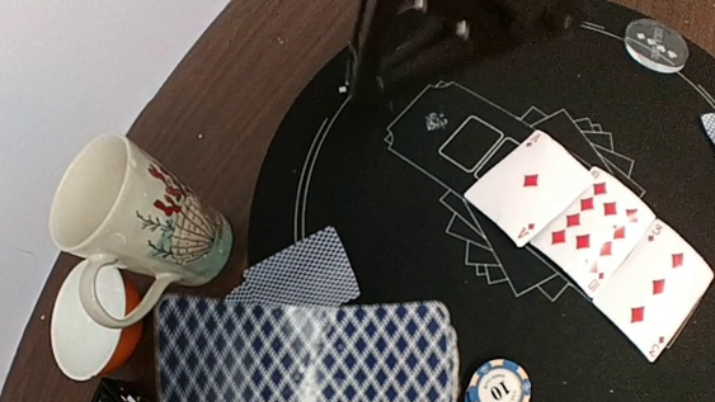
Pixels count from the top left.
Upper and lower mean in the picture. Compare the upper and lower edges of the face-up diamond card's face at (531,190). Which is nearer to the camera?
Lower

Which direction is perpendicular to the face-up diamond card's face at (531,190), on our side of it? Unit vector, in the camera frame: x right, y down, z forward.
[-0.33, -0.44, -0.83]

